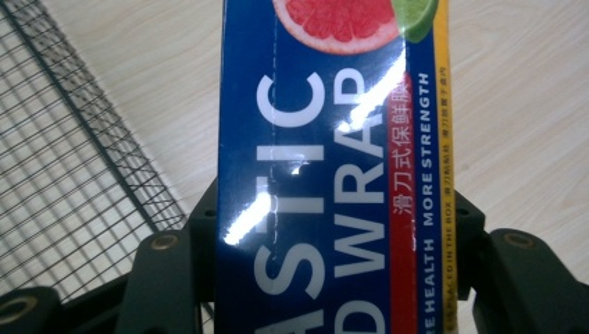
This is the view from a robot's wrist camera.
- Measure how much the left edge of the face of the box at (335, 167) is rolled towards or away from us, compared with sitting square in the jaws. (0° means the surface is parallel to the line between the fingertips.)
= 0°.
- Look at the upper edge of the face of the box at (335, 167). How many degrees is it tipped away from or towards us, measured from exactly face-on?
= Away from us by 4°.
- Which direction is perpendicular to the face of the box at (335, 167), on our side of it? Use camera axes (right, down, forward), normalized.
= x=0.00, y=-0.07, z=-1.00
